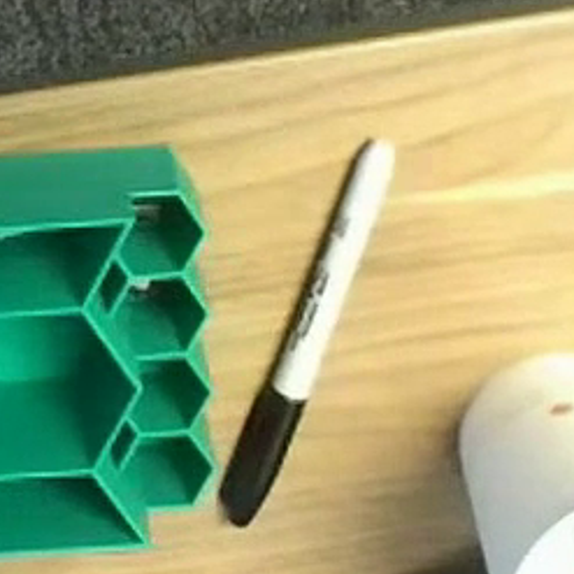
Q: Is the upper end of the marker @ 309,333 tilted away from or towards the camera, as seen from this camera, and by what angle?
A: Towards the camera by 20°.
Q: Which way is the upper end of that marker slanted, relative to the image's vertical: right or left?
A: Right.
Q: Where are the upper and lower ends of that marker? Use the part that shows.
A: 386,143 and 231,523
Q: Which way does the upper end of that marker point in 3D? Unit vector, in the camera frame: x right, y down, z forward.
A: [0.35, -0.88, -0.32]
